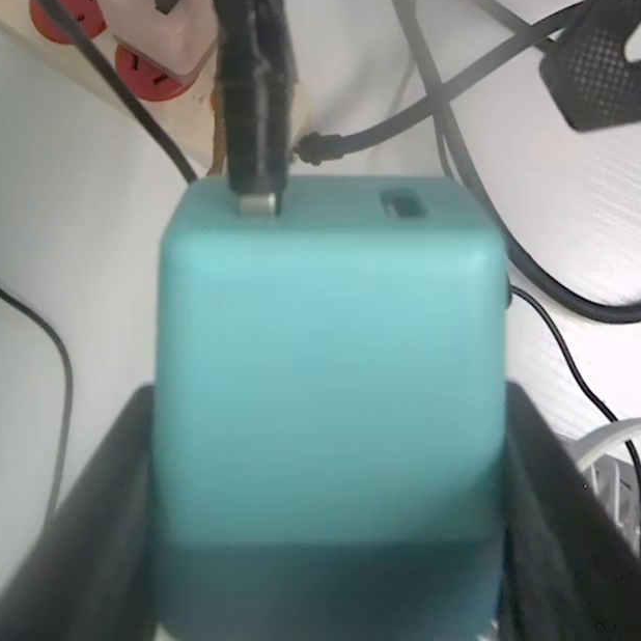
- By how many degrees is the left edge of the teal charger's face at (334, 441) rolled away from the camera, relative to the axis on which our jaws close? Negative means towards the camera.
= -3
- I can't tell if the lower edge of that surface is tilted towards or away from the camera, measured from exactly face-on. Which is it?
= away from the camera
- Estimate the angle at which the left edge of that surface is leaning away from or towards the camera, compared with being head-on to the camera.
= 4 degrees towards the camera
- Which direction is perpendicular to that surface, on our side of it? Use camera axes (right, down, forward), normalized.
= x=0.04, y=0.38, z=-0.92
